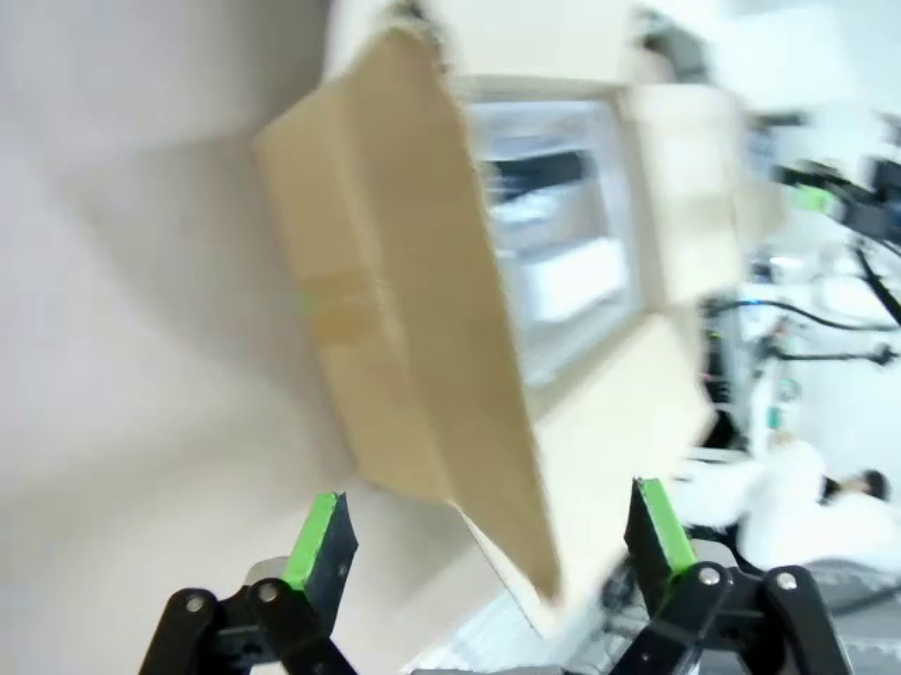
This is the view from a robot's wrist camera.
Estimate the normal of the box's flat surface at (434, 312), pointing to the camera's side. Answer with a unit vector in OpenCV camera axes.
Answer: [-0.71, 0.36, -0.60]
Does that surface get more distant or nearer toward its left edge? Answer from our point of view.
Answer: more distant
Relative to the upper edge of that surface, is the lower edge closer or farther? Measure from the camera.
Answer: farther
